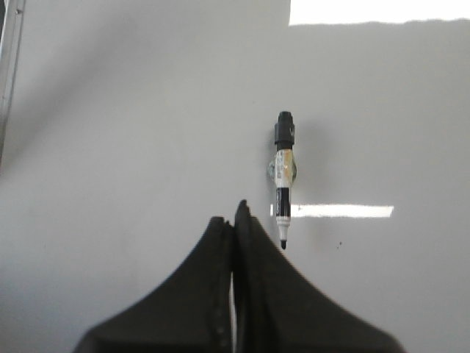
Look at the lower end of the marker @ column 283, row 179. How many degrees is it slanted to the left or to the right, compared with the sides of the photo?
1 degree to the left

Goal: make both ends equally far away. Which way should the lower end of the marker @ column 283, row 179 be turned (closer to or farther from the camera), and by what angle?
turn it 8 degrees farther from the camera

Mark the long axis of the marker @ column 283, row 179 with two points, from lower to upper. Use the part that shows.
column 282, row 248 and column 285, row 112

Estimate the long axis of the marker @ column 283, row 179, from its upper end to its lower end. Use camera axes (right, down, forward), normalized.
(-0.04, 0.99, -0.14)

